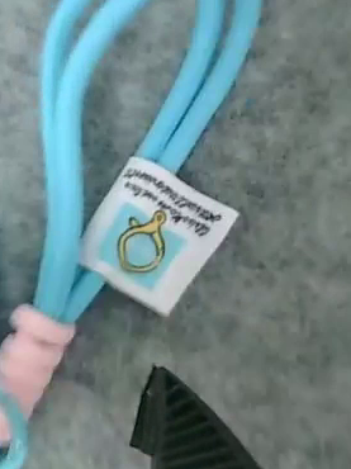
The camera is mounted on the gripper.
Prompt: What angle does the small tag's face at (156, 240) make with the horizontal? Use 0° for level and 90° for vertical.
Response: 2 deg

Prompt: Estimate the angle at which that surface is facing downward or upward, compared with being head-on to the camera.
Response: down by 3 deg

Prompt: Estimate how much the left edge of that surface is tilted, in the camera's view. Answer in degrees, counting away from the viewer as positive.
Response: -8

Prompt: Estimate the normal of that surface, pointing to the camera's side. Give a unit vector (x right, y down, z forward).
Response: x=0.16, y=0.03, z=-0.99

